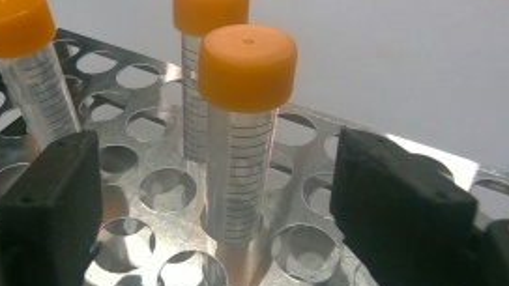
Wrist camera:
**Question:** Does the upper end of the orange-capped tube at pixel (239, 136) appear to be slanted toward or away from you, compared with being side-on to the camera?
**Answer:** toward

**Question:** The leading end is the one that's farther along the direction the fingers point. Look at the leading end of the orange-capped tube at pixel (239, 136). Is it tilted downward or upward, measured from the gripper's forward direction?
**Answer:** down

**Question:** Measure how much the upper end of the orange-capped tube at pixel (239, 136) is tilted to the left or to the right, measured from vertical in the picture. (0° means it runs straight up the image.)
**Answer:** right by 6 deg

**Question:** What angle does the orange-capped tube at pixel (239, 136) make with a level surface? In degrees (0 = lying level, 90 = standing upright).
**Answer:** 87 deg

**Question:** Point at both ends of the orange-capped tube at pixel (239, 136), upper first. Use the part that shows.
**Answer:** (252, 25) and (227, 243)

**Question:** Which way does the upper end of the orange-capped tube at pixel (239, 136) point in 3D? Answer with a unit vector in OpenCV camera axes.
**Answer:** (0.11, -0.73, -0.67)

